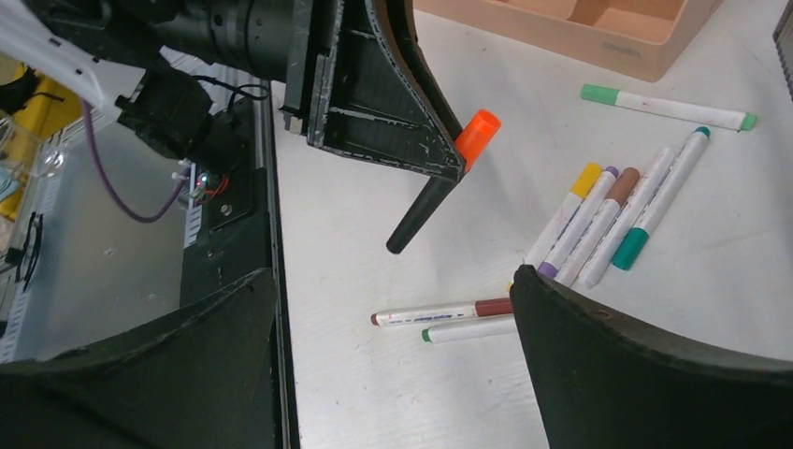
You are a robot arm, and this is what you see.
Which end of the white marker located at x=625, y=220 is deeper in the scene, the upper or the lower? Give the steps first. Ends: upper x=671, y=149; lower x=583, y=285
Axis, lower to upper (right, down, forward): x=0.58, y=-0.81, z=0.08
Result: the upper end
